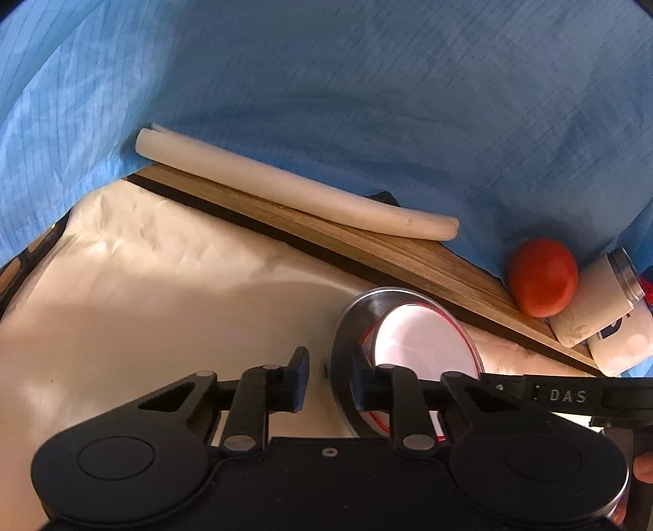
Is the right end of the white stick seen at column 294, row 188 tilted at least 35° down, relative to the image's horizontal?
No.

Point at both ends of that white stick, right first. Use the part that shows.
column 451, row 247 and column 134, row 146

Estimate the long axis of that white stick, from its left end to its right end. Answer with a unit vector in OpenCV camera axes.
(0.92, 0.27, 0.27)

